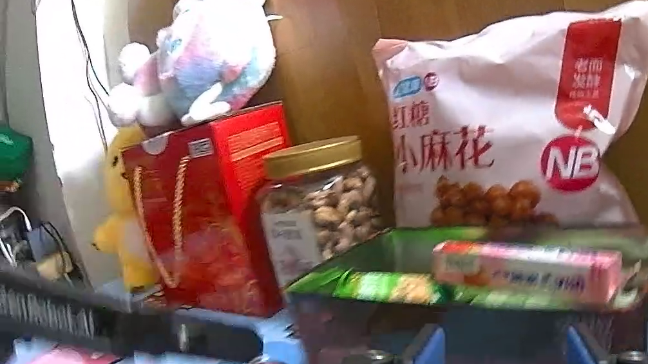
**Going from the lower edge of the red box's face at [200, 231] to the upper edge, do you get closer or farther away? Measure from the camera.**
closer

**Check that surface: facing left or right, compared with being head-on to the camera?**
left

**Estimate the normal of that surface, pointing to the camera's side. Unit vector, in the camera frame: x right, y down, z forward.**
x=-0.57, y=0.27, z=-0.78

